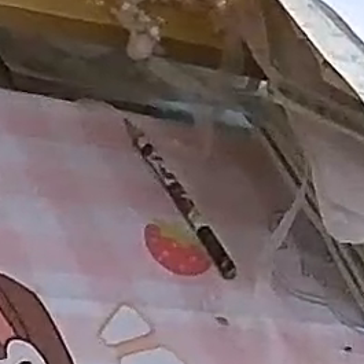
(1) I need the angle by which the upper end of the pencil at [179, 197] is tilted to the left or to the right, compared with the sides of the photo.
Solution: left by 35 deg
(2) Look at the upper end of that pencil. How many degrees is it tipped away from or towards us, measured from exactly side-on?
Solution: away by 40 deg
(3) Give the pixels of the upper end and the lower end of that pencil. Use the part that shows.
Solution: [123, 118] and [233, 278]
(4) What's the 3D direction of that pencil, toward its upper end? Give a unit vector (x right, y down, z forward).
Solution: (-0.47, -0.60, 0.65)
